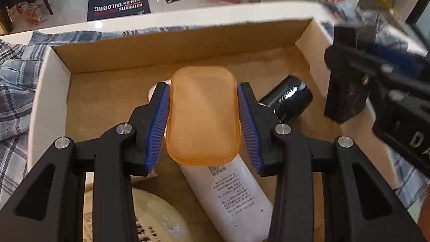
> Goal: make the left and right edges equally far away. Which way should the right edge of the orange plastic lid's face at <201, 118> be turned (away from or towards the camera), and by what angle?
Turn it towards the camera by 1°
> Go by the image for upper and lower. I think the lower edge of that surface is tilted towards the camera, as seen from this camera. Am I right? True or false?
True
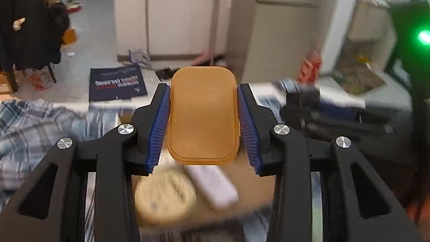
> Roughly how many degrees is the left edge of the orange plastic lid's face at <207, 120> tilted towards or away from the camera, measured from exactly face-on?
Towards the camera by 1°
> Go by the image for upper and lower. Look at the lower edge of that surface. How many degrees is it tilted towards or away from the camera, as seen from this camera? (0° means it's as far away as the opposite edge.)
Towards the camera by 3°
